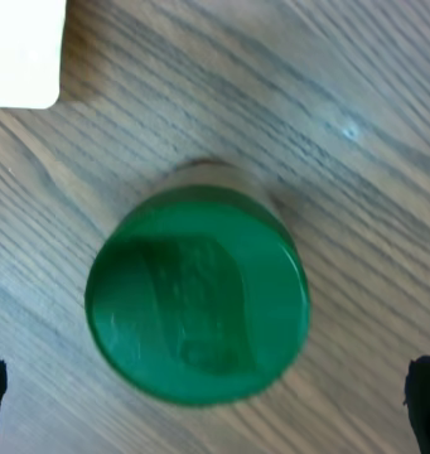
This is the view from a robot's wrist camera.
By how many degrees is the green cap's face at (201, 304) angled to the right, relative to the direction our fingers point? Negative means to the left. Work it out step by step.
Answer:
Normal (right, down, forward): x=-0.02, y=0.21, z=-0.98
Fingers: x=0.00, y=-0.42, z=0.91
Result: -1
